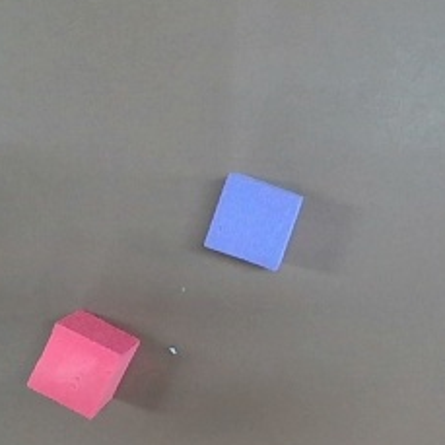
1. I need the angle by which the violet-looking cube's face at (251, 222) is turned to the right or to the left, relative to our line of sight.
Left by 7 degrees.
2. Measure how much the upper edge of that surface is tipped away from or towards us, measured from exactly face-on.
Towards by 3 degrees.
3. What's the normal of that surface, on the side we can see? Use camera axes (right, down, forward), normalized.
[-0.16, 0.05, -0.99]
